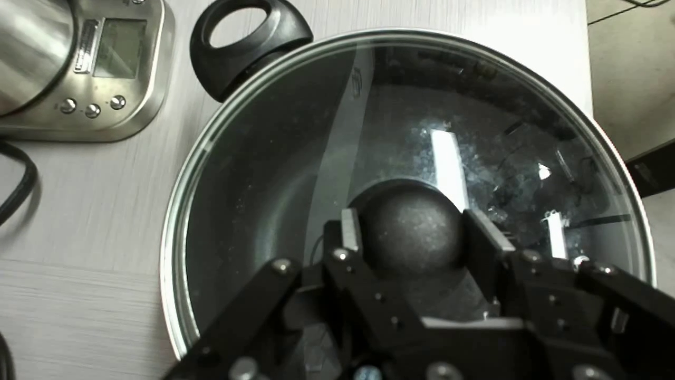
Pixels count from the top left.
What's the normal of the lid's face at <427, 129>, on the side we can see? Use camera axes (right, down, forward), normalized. (-0.11, -0.11, -0.99)
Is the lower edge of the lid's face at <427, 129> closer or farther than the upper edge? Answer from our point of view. closer
